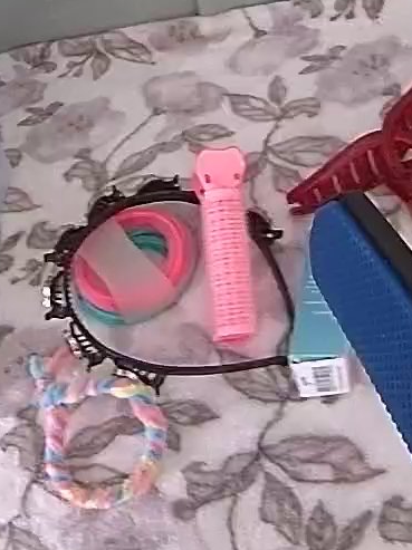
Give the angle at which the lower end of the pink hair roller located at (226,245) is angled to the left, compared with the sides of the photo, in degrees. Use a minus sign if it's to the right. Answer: -6
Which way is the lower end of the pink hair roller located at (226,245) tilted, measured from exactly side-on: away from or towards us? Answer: towards
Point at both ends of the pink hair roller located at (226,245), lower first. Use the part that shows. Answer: (235,343) and (214,147)
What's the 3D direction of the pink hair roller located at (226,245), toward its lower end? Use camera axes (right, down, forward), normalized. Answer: x=0.10, y=0.96, z=-0.28
